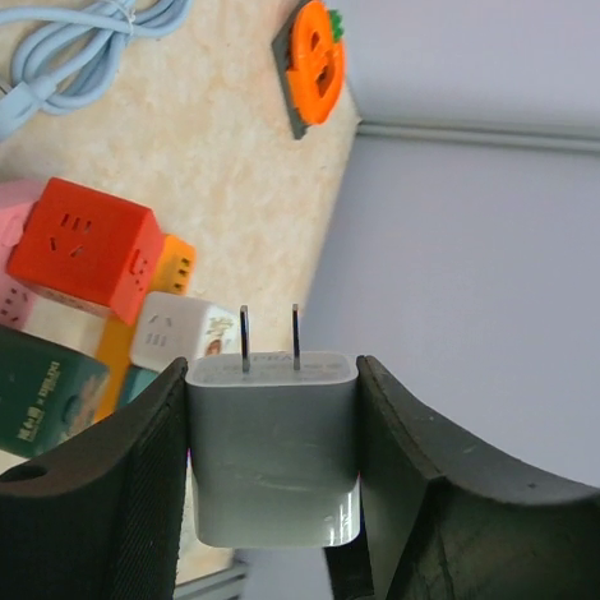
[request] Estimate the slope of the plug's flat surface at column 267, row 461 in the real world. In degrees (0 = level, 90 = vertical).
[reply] 65°
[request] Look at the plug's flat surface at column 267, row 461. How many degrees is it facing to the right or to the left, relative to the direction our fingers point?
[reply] left by 1°
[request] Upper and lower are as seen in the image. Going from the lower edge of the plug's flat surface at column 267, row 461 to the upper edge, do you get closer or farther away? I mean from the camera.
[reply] closer
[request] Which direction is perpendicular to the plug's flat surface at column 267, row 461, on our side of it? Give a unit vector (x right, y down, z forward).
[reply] [0.03, 0.31, -0.95]
